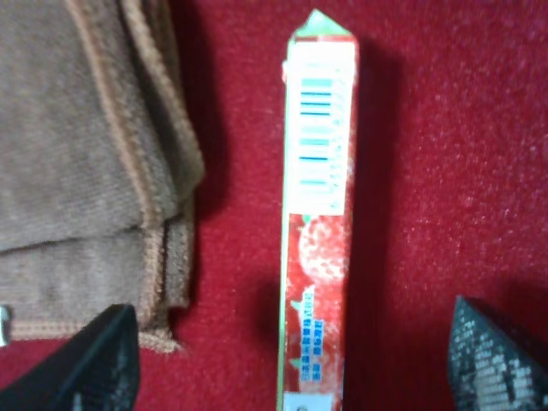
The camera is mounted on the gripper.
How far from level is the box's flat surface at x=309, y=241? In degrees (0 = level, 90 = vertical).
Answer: 4°
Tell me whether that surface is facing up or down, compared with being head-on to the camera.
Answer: Down
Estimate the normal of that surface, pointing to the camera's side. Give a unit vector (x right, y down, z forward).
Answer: [-0.11, 0.17, -0.98]
